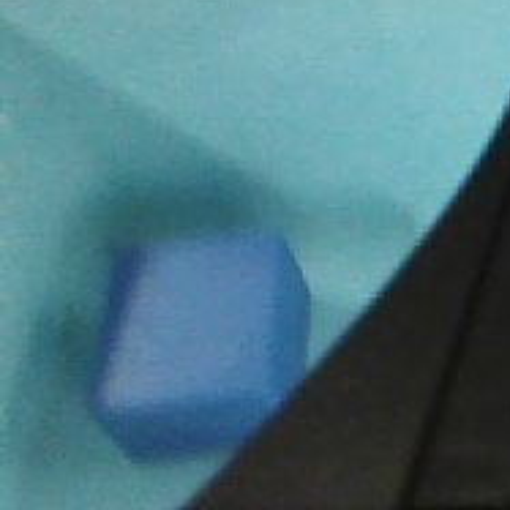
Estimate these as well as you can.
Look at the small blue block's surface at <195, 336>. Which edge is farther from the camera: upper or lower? the upper edge
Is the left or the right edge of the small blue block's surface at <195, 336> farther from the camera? the left edge
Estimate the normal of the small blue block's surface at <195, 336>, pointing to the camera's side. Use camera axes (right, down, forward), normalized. (-0.23, -0.37, -0.90)
